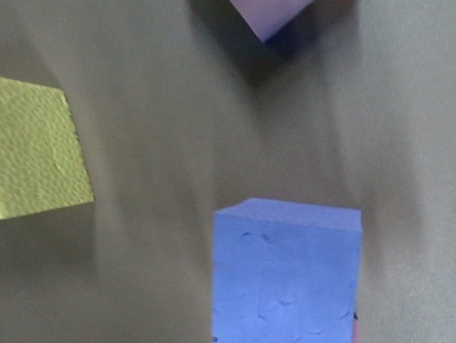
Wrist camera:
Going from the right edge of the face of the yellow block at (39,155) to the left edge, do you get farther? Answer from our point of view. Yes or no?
no
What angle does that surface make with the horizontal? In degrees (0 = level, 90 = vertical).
90 degrees
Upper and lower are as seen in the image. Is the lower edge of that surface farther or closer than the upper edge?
closer
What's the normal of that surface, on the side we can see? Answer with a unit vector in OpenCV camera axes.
x=0.93, y=-0.19, z=-0.31
